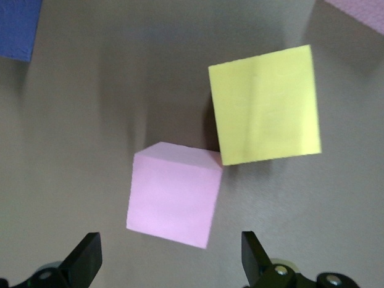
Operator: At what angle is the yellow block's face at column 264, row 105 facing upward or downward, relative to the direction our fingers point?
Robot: downward by 3°
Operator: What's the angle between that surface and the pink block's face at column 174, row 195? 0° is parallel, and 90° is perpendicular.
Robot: 0°
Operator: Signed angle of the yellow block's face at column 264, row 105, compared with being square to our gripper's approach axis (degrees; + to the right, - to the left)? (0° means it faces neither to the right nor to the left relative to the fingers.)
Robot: -11
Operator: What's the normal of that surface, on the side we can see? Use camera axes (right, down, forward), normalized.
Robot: x=-0.17, y=0.15, z=-0.98
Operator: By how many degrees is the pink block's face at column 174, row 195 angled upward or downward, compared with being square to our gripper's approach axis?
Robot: downward by 3°
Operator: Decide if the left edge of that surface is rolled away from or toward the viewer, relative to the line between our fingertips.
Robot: away from the viewer
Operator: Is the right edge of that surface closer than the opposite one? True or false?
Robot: true
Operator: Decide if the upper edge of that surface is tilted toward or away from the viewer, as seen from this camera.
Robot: toward the viewer
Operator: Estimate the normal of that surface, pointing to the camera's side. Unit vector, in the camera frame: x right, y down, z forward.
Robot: x=-0.16, y=0.15, z=-0.98
